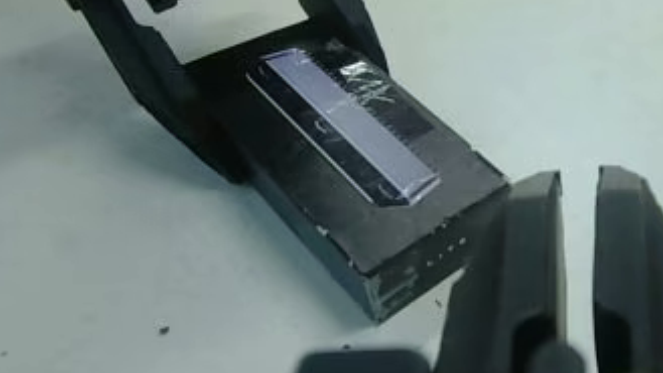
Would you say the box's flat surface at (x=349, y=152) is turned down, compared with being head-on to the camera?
No.

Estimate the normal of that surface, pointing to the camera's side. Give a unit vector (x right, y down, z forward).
x=-0.23, y=-0.64, z=-0.73

